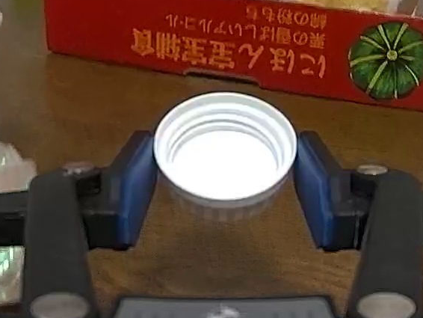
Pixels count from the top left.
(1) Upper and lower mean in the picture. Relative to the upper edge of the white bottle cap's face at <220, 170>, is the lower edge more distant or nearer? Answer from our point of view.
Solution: nearer
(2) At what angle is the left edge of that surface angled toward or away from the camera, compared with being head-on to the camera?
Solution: toward by 6°
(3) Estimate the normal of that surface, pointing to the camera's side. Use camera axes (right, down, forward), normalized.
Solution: (0.07, -0.66, -0.74)
